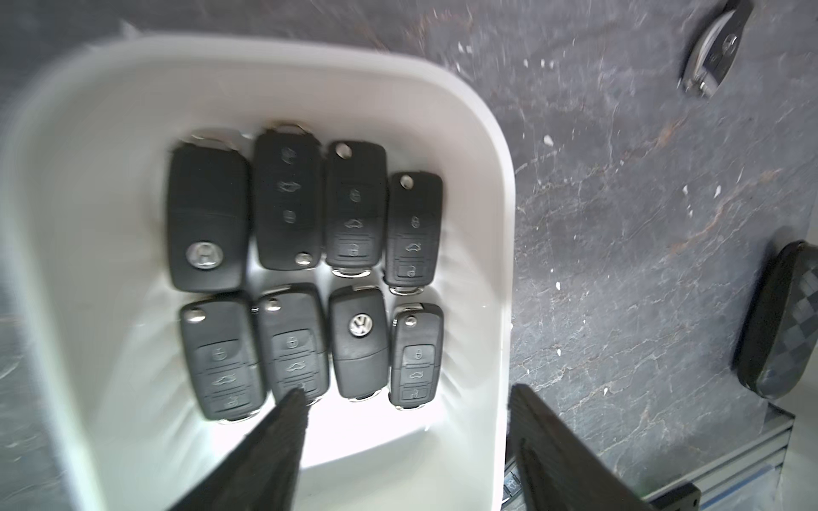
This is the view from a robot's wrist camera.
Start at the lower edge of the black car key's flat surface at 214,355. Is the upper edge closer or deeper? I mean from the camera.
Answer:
Closer.
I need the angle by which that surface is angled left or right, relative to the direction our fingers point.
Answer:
20° right.
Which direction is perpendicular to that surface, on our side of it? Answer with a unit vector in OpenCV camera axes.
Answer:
(0.34, 0.23, -0.91)
